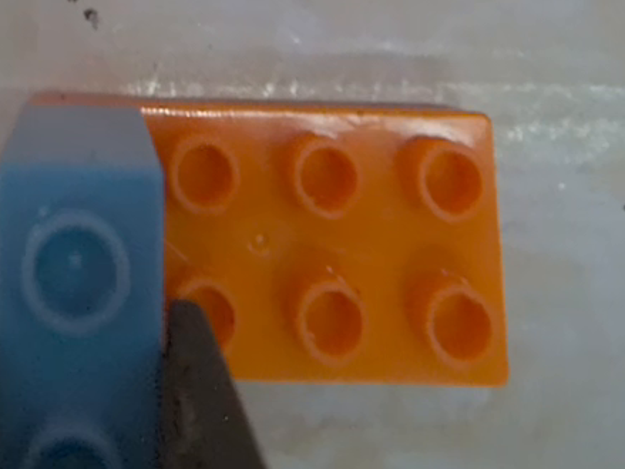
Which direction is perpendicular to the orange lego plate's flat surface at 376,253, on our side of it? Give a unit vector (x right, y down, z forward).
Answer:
x=0.19, y=0.17, z=-0.97
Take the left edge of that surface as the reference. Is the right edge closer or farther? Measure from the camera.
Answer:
Farther.
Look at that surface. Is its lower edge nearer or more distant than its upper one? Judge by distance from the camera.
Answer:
More distant.
